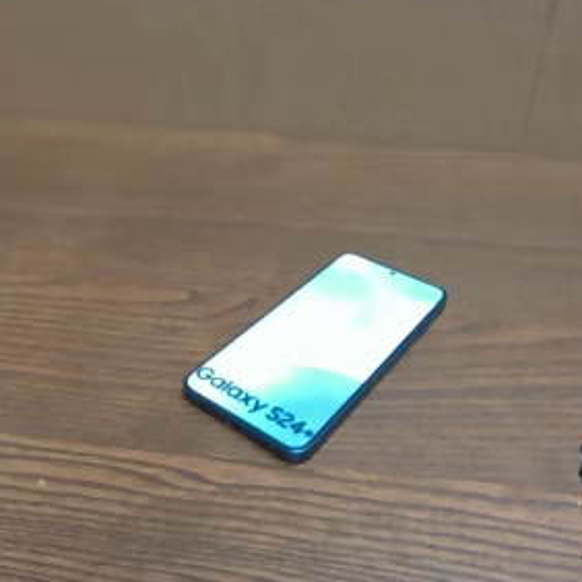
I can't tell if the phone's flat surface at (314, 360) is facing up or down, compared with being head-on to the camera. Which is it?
Up

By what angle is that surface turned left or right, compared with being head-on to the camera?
5° right

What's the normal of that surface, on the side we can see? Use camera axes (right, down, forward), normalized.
[0.04, -0.80, -0.60]

